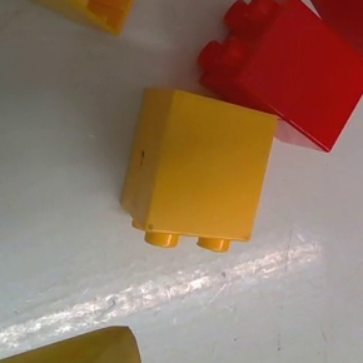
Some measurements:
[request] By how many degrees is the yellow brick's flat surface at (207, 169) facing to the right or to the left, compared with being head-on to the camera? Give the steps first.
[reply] Normal (right, down, forward): [0.28, 0.19, -0.94]
Result: 20° right
